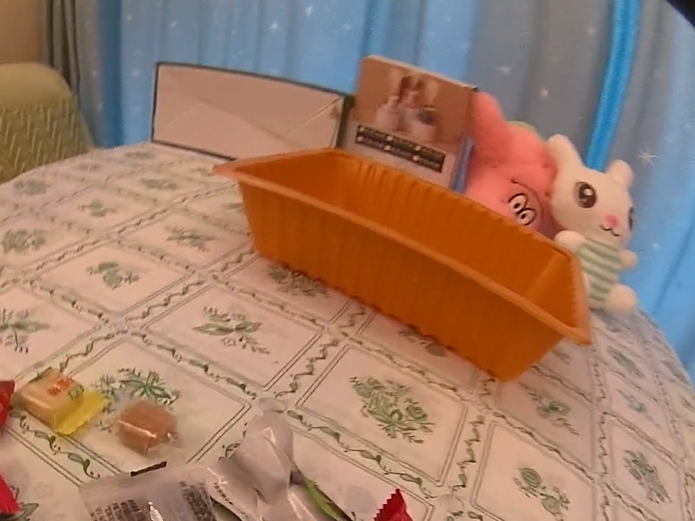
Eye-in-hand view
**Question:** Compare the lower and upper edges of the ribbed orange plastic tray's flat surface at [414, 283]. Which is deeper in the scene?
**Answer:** Lower.

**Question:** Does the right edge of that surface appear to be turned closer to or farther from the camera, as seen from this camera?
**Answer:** Closer.

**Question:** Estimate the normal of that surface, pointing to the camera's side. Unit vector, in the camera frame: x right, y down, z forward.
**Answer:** (-0.47, 0.54, -0.70)

